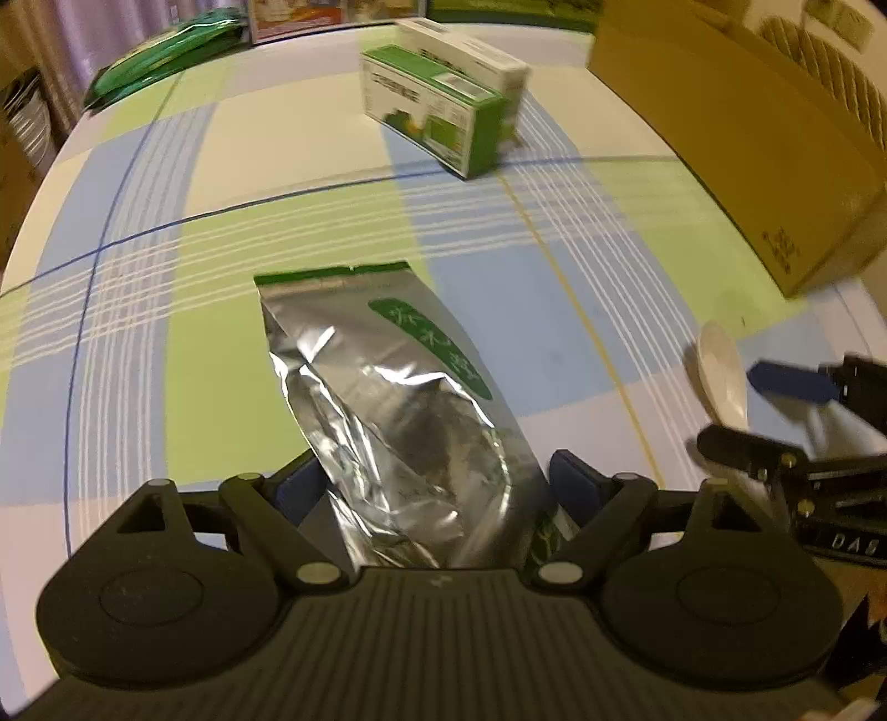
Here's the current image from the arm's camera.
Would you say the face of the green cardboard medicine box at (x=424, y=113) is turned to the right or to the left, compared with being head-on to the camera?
left
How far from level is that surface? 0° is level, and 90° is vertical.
90°
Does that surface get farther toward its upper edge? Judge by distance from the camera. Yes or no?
no
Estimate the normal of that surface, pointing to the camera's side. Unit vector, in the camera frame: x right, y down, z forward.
[-0.73, 0.59, -0.35]
